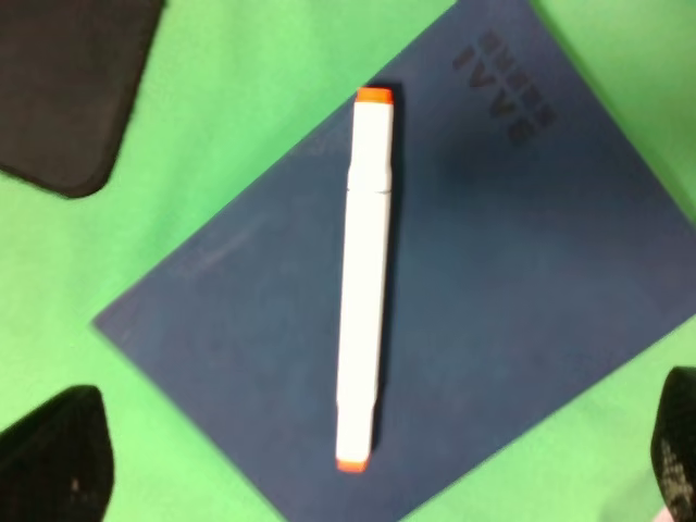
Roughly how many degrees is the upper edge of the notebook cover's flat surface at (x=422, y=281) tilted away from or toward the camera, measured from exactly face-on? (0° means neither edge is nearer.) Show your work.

Normal (right, down, forward): [-0.06, 0.23, -0.97]
Result: 15 deg toward the camera

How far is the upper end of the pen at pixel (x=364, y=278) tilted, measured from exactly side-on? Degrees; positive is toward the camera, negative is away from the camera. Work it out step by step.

Ends: upper (x=376, y=87); lower (x=352, y=472)
Axis, lower to upper (right, down, forward): [0.05, -0.97, -0.23]
Result: 16

